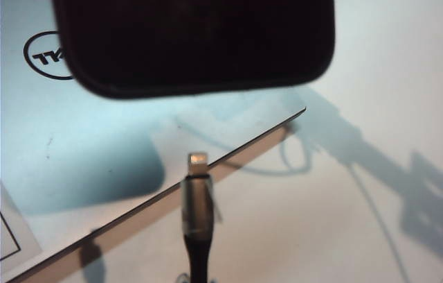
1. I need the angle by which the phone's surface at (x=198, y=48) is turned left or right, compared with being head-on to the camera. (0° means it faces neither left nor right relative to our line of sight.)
Right by 21°.
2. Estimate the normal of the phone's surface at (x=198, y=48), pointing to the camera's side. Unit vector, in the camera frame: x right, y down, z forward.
[0.41, 0.05, -0.91]
